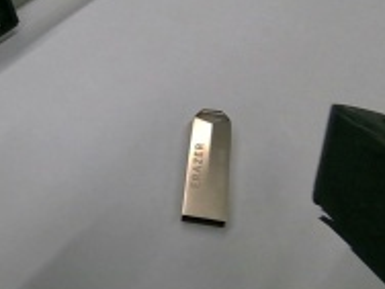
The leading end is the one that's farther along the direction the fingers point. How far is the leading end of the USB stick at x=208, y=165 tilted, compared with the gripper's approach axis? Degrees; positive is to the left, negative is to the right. -15
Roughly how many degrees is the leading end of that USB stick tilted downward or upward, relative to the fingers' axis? 37° upward
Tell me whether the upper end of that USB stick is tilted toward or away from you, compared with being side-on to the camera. away from me
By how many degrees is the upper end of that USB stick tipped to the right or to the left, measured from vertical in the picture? 4° to the right
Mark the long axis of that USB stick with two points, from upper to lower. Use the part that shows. x=212, y=110 and x=204, y=222
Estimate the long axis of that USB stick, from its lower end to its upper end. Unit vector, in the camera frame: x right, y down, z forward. x=0.08, y=-0.82, z=0.56
